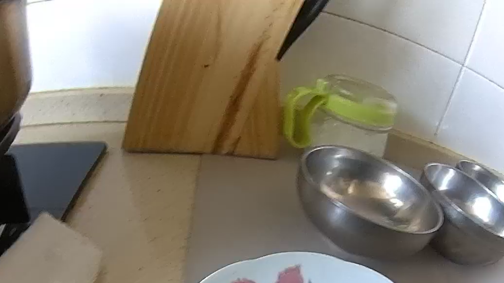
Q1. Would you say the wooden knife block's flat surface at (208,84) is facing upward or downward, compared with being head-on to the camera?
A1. Downward

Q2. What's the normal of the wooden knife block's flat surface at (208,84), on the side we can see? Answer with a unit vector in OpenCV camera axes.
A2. [0.10, 0.40, -0.91]

